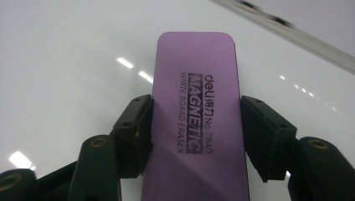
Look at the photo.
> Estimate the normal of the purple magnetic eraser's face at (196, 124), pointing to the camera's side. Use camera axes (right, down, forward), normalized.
(-0.04, -0.36, -0.93)
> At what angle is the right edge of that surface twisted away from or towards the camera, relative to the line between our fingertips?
Towards the camera by 3°
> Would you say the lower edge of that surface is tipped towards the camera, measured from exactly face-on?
Yes
